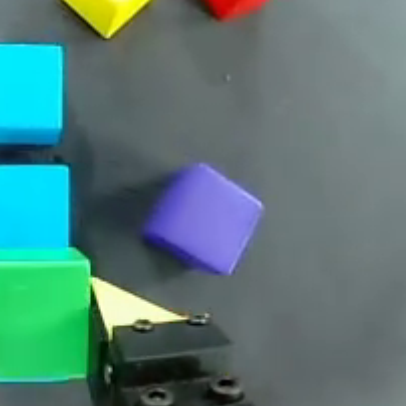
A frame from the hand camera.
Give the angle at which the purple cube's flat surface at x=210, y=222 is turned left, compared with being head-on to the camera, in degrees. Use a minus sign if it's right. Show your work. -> Normal (right, down, forward): [0.39, -0.04, -0.92]
Result: -24
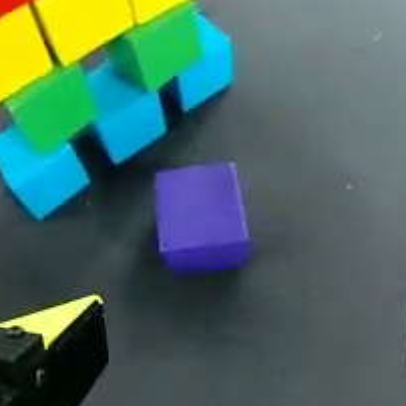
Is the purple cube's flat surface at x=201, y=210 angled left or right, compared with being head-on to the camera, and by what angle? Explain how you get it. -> Normal (right, down, forward): [-0.06, -0.42, -0.91]
Result: Left by 4°
